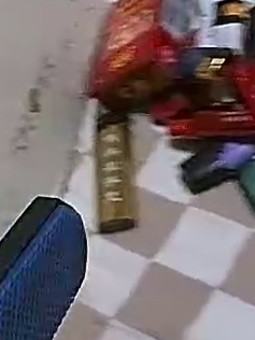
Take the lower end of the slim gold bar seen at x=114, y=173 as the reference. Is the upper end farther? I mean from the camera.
yes
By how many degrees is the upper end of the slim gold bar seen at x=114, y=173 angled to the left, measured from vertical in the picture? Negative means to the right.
2
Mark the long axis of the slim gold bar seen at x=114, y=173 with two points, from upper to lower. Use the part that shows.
x=113, y=113 and x=118, y=233
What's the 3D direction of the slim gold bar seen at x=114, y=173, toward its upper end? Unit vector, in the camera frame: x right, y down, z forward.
x=-0.03, y=-0.78, z=0.62
